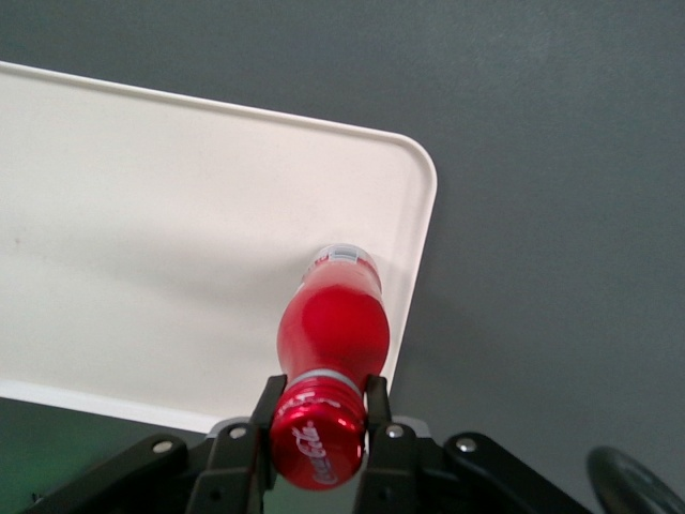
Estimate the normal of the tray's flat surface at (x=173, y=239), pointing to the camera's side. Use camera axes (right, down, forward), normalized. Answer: [-0.03, 0.24, -0.97]
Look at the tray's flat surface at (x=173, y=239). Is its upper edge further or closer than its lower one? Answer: closer
